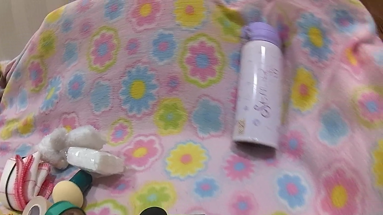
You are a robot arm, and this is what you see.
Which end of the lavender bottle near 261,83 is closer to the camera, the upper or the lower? Lower
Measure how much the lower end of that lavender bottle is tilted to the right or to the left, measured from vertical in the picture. 3° left
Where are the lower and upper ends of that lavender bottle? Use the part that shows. 254,145 and 261,22
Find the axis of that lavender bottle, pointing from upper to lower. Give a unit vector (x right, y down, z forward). x=-0.17, y=0.94, z=-0.29
